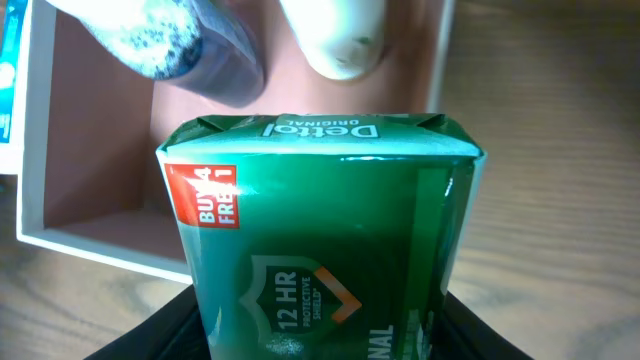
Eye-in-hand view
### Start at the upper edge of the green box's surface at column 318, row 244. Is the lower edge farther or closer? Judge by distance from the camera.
farther

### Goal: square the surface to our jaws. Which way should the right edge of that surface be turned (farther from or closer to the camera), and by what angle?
turn it farther from the camera by 2 deg

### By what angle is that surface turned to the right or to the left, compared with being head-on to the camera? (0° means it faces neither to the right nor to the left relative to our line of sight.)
left by 3 deg

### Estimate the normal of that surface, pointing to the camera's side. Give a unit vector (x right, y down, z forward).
(-0.04, 0.38, -0.92)

